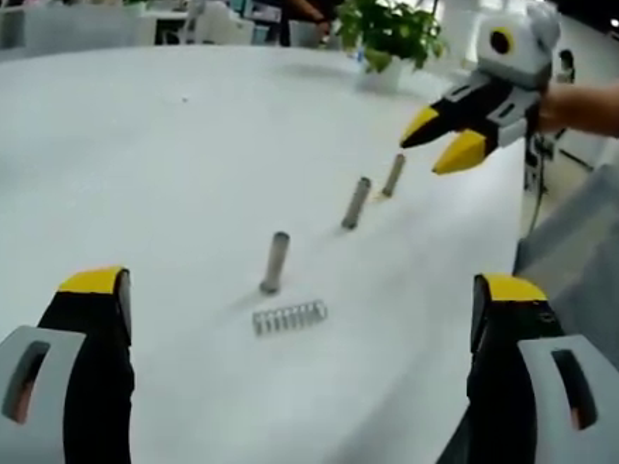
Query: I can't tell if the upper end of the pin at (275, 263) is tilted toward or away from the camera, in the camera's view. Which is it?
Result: toward the camera
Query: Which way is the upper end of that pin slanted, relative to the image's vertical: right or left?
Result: right
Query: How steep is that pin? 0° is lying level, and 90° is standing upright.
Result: 88°
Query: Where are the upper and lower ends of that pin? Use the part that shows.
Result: (282, 232) and (268, 294)
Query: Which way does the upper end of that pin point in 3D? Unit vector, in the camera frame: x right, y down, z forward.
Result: (0.22, -0.74, -0.64)
